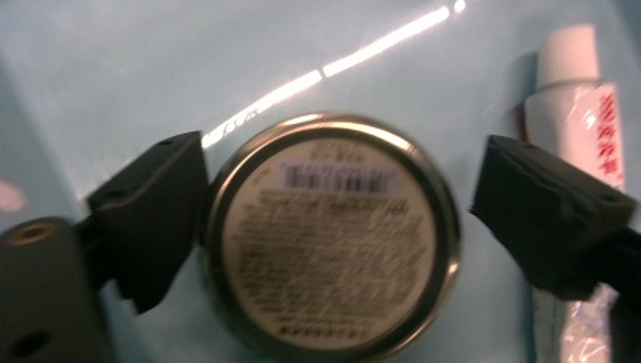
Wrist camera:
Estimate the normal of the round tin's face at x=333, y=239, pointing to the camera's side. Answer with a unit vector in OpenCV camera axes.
(0.03, 0.01, -1.00)
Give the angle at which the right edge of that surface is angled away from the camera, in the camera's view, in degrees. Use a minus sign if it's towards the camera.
4
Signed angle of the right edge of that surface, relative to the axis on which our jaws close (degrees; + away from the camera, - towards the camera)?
2
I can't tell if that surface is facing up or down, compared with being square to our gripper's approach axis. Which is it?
up
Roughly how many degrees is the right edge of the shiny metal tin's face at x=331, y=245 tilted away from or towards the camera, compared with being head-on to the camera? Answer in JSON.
{"direction": "away", "degrees": 4}
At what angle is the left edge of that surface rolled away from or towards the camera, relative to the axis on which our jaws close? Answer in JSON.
{"direction": "towards", "degrees": 2}
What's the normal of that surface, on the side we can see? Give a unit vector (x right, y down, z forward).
(0.03, 0.01, -1.00)
